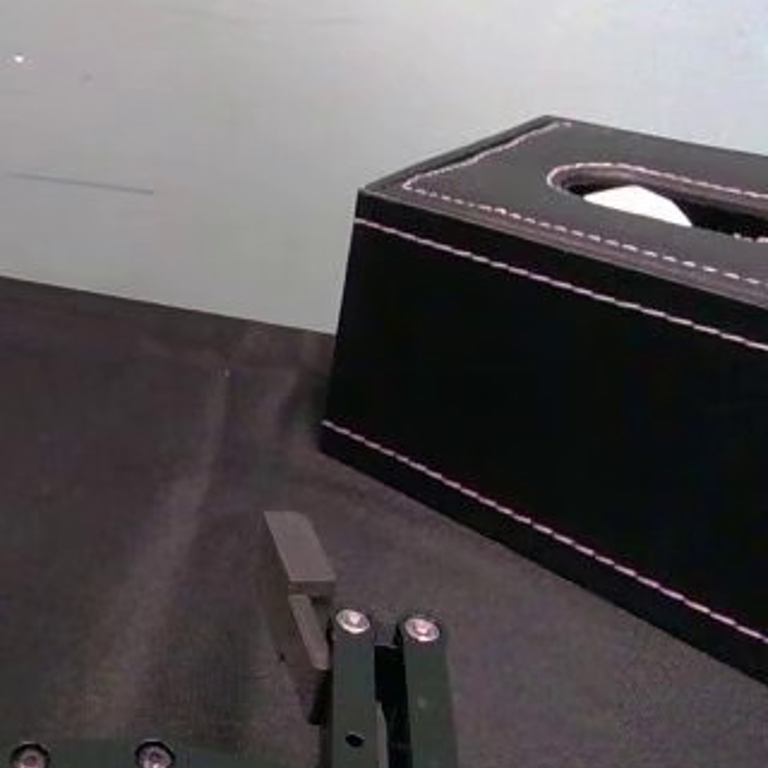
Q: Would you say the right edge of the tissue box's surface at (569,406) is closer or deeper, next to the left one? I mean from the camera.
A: closer
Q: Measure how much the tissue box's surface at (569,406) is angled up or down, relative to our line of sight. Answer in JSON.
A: {"direction": "down", "degrees": 27}
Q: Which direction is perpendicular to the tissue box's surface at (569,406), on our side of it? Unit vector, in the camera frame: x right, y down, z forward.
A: (-0.52, 0.40, -0.76)
